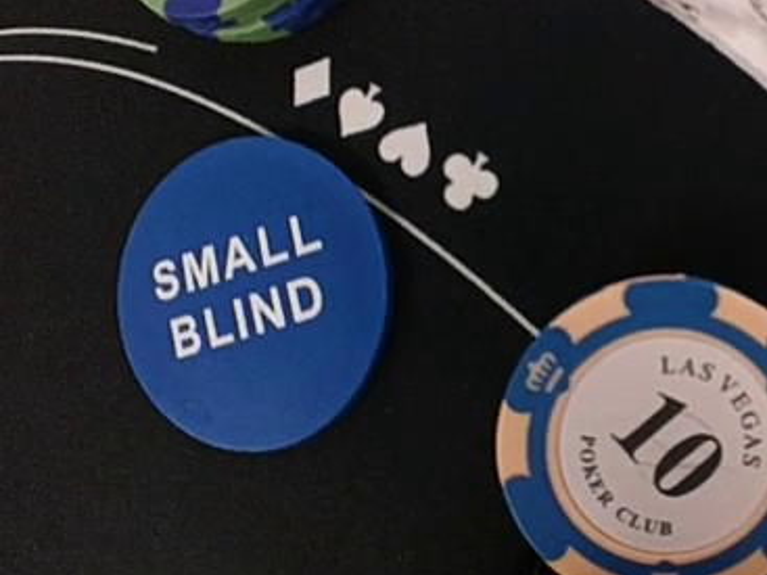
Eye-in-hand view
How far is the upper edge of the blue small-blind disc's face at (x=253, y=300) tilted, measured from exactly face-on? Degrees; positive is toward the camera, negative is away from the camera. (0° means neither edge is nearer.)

-6

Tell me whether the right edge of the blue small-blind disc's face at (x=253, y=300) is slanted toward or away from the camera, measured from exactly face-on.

Toward the camera.

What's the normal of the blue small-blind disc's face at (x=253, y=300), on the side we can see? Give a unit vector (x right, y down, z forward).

[-0.30, -0.11, -0.95]

